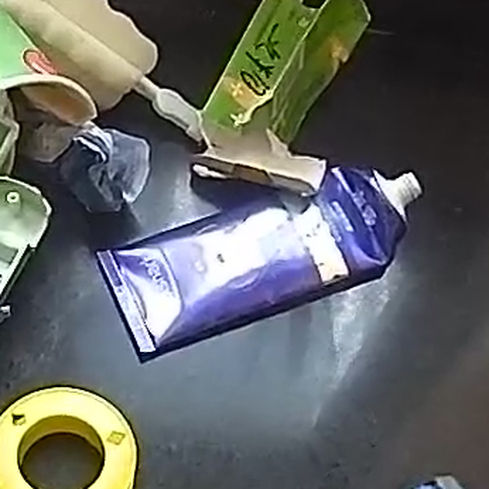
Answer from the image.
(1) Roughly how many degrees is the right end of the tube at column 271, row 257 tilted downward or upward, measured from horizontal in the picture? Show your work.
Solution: Ends: right column 424, row 199; left column 116, row 313
Result: Upward by 20°
